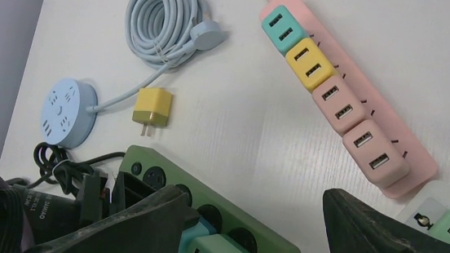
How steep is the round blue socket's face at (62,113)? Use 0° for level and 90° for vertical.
1°
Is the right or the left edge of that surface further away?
the left edge
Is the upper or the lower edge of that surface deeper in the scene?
the upper edge
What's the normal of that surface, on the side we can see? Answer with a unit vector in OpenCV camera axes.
x=-0.56, y=-0.23, z=-0.79
